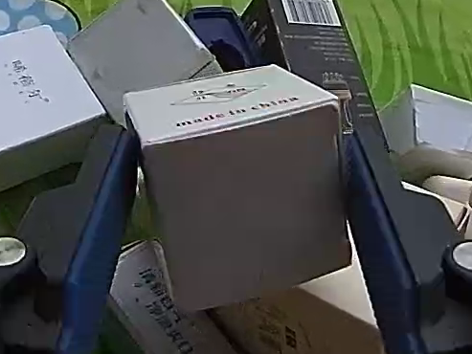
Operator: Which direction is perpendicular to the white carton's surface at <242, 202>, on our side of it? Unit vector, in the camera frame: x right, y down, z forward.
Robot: (0.18, 0.38, -0.91)
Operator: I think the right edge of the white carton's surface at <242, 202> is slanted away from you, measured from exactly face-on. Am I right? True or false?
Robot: true
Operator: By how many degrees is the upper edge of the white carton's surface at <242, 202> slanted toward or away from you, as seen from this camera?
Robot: toward by 25 deg
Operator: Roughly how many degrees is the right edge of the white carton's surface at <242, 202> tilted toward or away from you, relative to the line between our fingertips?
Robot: away by 10 deg
